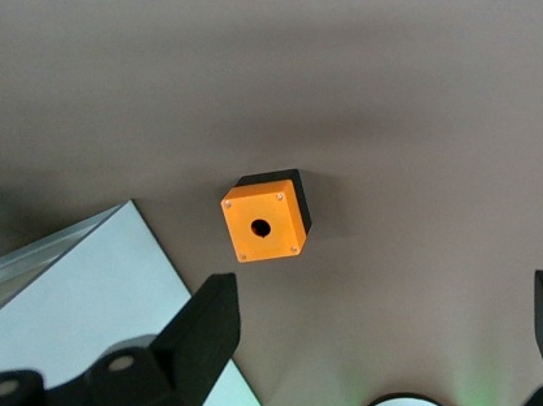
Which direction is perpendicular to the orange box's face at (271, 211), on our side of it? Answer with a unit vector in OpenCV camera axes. (-0.28, 0.45, -0.85)
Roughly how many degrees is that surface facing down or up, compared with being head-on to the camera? 29° down.
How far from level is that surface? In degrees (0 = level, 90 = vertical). 0°.
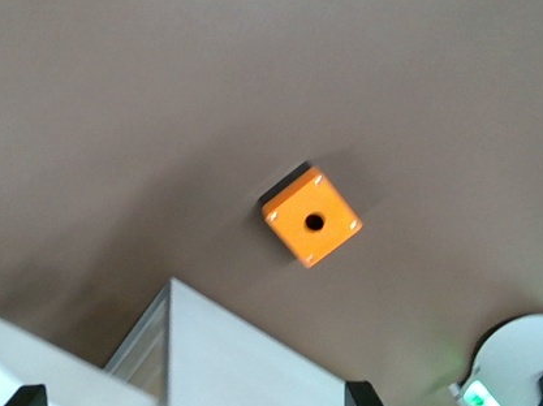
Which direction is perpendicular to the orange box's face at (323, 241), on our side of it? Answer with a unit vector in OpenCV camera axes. (0.14, 0.32, -0.94)
